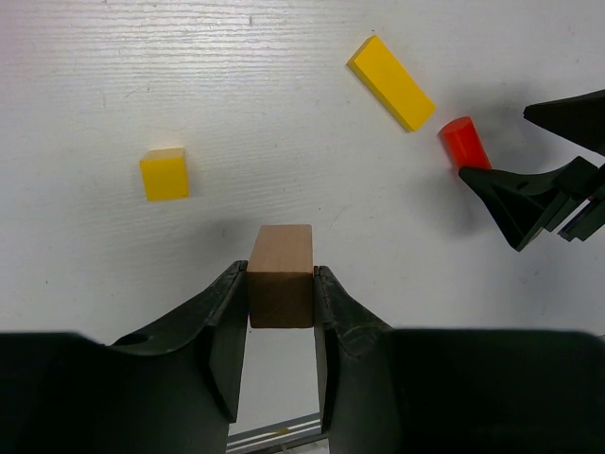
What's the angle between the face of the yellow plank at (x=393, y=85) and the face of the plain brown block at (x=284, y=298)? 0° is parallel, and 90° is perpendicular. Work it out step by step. Normal (right, down, forward): x=0.25, y=0.31, z=-0.92
Other normal: x=-0.01, y=0.36, z=-0.93
Result: 15 degrees
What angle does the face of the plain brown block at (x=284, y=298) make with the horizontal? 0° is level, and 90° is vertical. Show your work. Normal (right, down, forward): x=-0.01, y=0.36, z=-0.93
Up: x=0.27, y=0.29, z=-0.92
Result: 17 degrees
